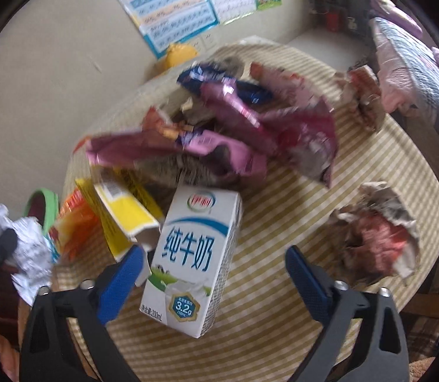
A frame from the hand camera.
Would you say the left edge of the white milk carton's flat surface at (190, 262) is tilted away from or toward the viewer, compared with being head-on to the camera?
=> away
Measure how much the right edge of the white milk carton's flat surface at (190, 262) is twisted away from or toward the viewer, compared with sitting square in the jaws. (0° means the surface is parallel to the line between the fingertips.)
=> toward by 15°
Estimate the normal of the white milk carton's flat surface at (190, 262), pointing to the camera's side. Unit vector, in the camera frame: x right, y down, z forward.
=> (-0.23, -0.41, -0.88)
